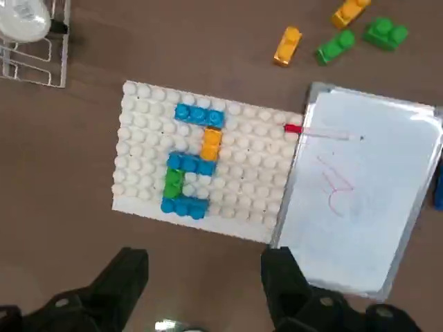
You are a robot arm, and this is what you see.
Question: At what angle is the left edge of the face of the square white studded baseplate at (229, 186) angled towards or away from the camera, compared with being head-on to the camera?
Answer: 3° away

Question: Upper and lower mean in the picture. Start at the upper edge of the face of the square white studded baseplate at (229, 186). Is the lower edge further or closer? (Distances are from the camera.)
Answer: further

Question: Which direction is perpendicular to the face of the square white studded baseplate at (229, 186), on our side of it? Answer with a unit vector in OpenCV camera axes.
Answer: [-0.08, 0.18, -0.98]

